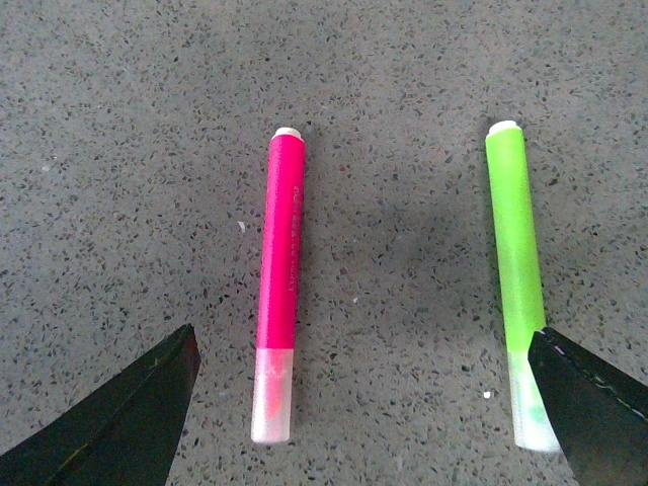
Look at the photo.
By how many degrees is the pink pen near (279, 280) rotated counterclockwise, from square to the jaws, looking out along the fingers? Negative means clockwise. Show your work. Ends: upper (290, 128); lower (269, 443)
Axis, lower to upper (right, down, forward): x=0.04, y=-0.97, z=0.22
Fingers: x=0.01, y=-0.49, z=0.87
Result: -2
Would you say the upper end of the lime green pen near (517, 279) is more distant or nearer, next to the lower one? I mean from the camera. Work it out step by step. Ends: upper (507, 120); lower (527, 449)
Axis, lower to upper (right, down, forward): x=0.03, y=-0.98, z=0.22
Result: more distant
